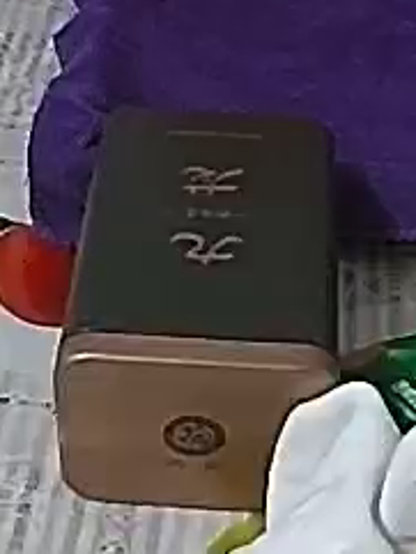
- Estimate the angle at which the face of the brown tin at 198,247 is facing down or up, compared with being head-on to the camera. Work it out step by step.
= Normal (right, down, forward): (0.02, -0.73, -0.68)
Result: 49° up
